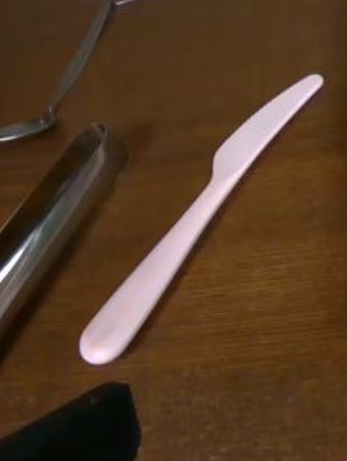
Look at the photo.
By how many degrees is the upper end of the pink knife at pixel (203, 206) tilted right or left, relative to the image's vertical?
37° right
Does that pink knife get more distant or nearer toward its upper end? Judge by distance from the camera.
more distant
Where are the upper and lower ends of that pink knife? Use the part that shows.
(308, 66) and (88, 361)
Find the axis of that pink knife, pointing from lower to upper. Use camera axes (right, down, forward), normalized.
x=0.56, y=-0.80, z=0.21
